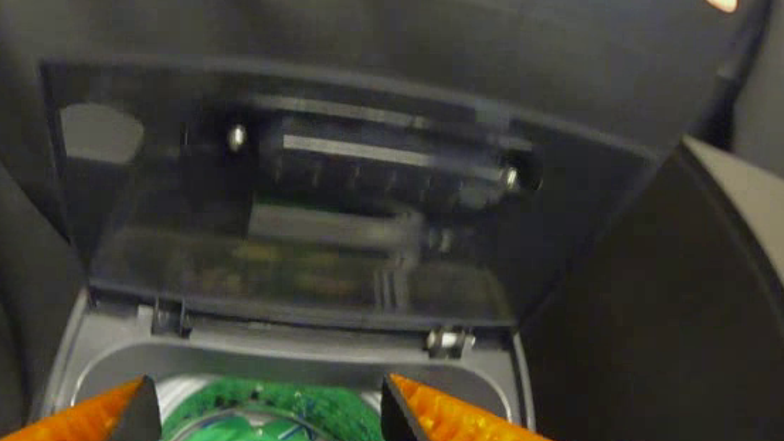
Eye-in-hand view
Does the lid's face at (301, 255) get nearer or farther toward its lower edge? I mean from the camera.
Farther.
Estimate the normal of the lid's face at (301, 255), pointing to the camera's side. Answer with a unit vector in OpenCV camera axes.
x=0.14, y=0.69, z=-0.71
